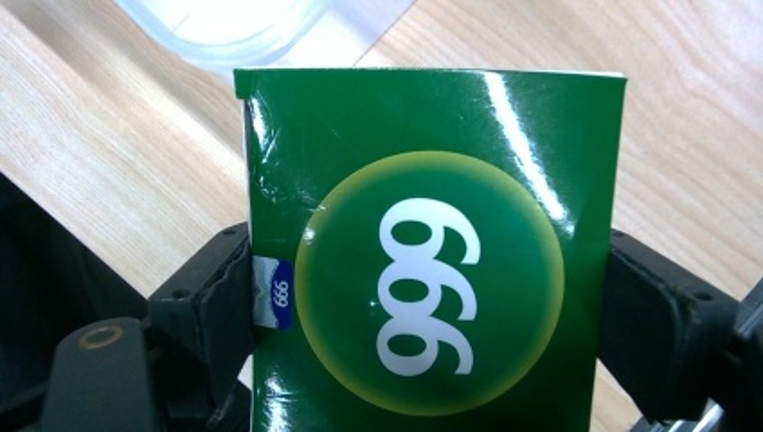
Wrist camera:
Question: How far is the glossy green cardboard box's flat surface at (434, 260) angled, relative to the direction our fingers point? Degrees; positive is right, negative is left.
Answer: -3

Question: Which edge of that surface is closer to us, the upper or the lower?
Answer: upper

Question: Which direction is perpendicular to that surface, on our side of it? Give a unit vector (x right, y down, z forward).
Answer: [-0.04, 0.14, -0.99]

